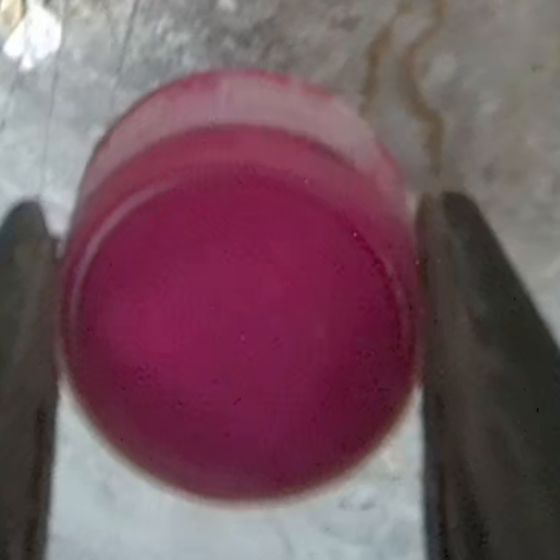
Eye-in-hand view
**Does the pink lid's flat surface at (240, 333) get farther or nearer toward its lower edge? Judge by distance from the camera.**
Farther.

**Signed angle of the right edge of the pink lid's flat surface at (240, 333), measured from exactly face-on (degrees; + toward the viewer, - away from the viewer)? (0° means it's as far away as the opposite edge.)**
6

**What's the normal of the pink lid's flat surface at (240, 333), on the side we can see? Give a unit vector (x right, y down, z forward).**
x=-0.05, y=0.50, z=-0.87

